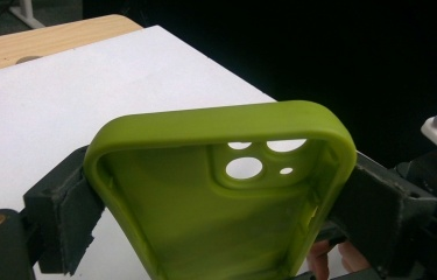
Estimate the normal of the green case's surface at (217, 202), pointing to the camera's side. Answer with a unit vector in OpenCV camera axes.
[0.10, 0.62, -0.78]
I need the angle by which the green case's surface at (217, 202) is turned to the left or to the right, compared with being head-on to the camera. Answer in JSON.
{"direction": "right", "degrees": 8}
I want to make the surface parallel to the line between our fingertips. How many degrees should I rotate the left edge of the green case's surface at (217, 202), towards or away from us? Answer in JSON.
{"turn": "away", "degrees": 1}
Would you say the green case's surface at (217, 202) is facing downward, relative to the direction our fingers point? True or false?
true
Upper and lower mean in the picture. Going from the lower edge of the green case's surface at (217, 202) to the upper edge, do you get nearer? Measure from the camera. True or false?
true
